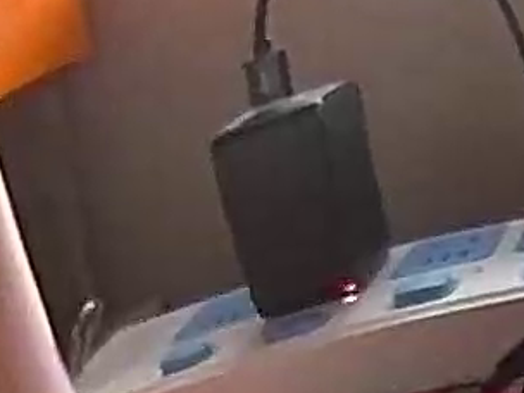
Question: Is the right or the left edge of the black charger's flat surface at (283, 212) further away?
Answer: left

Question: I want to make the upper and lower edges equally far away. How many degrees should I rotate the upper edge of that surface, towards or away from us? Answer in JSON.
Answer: {"turn": "away", "degrees": 16}

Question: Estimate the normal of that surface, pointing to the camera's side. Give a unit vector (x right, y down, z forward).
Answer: x=-0.26, y=0.24, z=-0.93

